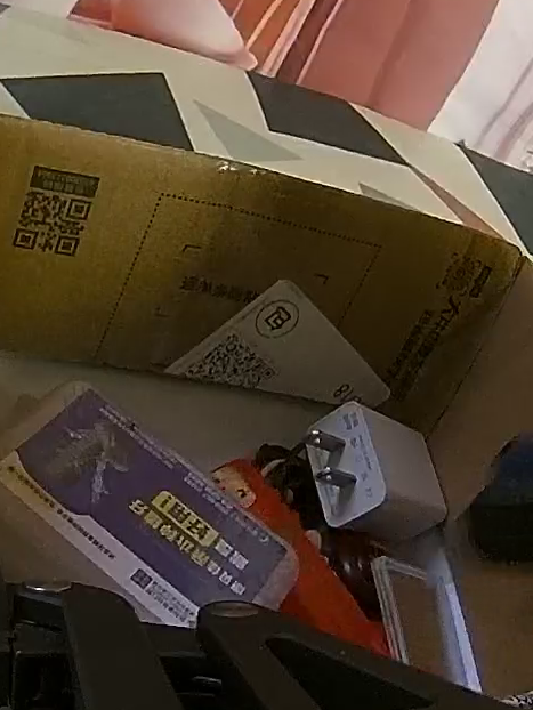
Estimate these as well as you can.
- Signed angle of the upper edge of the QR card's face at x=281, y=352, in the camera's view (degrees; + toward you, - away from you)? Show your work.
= Normal (right, down, forward): [0.28, 0.64, -0.71]
Result: 42
